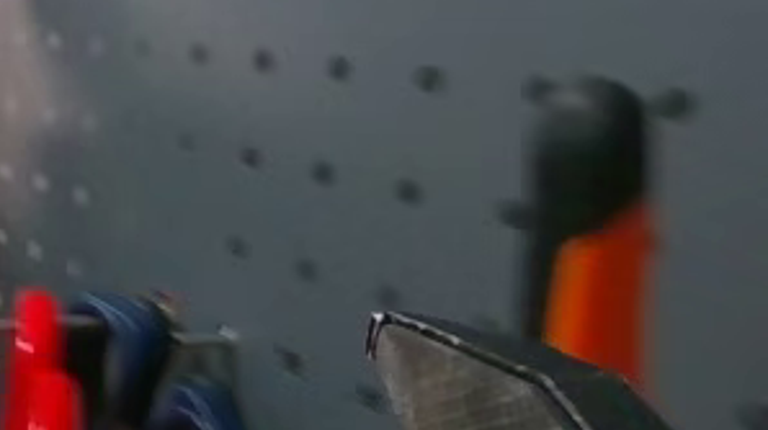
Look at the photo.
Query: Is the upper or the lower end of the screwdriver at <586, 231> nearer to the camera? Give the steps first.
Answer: Ends: upper <588, 78>; lower <583, 382>
Axis, lower to upper (right, down, forward): x=-0.06, y=-0.93, z=-0.36
Result: upper
